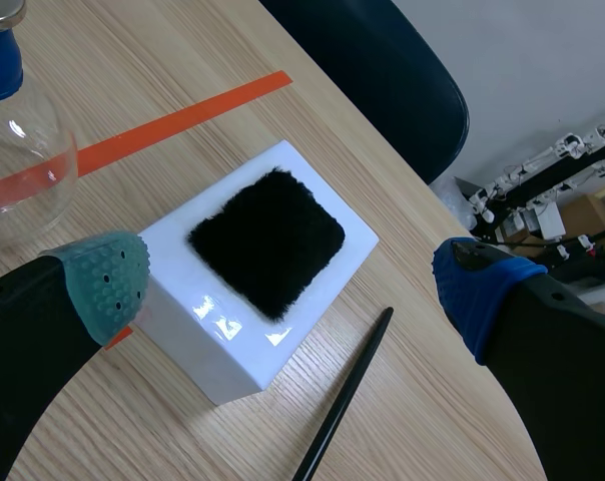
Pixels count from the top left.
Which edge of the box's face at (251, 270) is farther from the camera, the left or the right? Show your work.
Normal (right, down, forward): [0.44, -0.41, -0.80]
Result: The right edge
